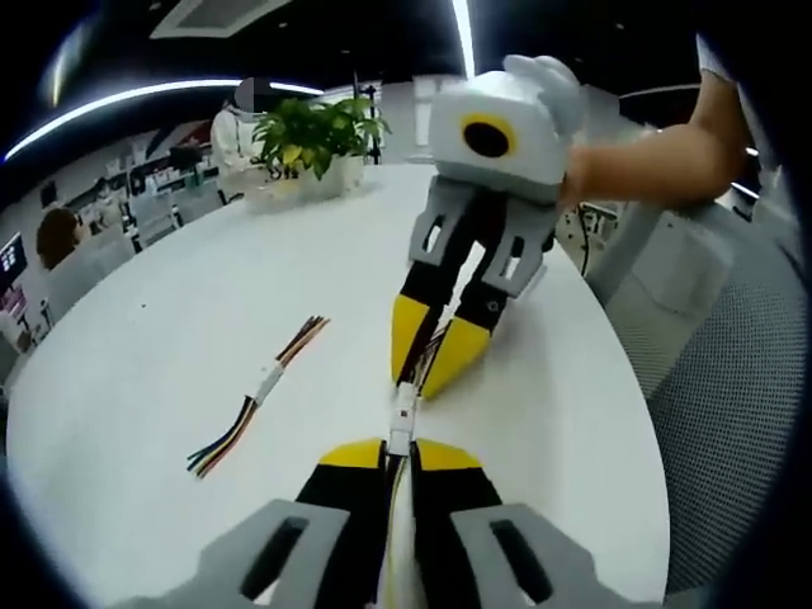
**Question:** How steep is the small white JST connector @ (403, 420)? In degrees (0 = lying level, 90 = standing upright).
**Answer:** 4 degrees

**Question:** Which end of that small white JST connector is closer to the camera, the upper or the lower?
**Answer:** lower

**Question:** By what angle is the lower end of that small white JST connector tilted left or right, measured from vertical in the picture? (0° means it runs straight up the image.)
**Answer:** left by 9 degrees

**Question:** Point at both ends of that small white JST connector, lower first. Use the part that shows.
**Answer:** (397, 455) and (408, 384)

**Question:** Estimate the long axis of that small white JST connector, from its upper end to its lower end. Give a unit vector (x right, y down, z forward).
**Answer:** [-0.13, 0.62, -0.77]

